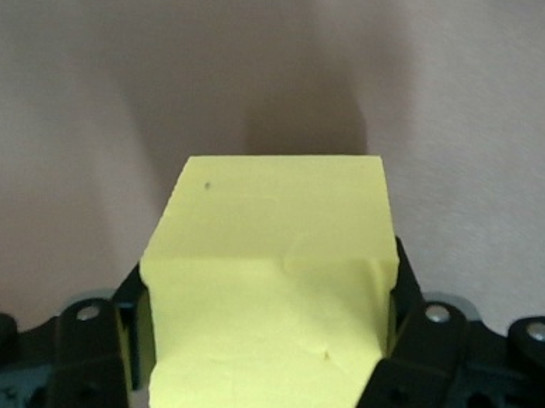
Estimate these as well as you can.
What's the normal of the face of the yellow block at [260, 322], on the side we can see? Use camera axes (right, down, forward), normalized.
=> [-0.08, 0.40, -0.91]
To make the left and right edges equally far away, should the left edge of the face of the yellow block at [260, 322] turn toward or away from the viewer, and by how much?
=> turn it 6° toward the viewer
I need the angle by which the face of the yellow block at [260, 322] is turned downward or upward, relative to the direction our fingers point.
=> 5° down
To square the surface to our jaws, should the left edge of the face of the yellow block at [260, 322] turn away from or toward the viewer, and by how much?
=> turn it 1° toward the viewer
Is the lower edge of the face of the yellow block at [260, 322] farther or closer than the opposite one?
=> farther
